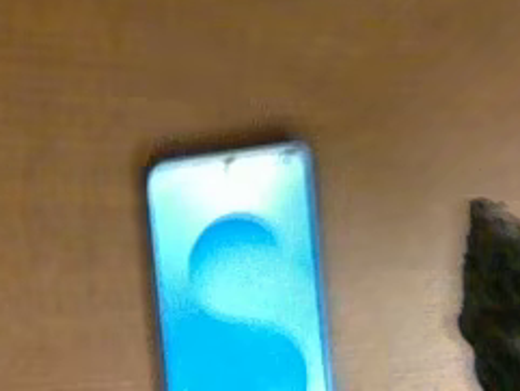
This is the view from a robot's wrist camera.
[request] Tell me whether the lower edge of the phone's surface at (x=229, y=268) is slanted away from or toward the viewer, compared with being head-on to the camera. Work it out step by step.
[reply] Normal (right, down, forward): [0.31, 0.26, -0.91]
Result: Away from the viewer
